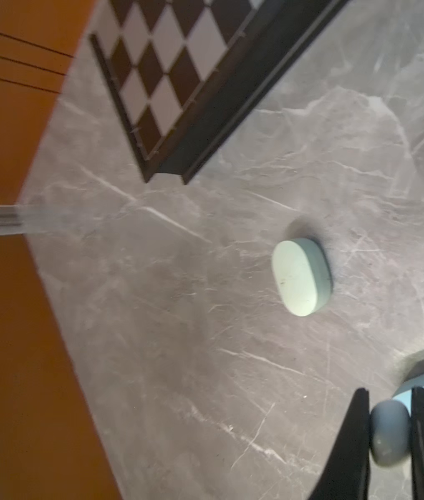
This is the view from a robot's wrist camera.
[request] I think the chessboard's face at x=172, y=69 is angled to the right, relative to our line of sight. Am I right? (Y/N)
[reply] N
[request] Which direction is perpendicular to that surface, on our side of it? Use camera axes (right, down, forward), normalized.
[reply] [-0.84, 0.15, -0.53]
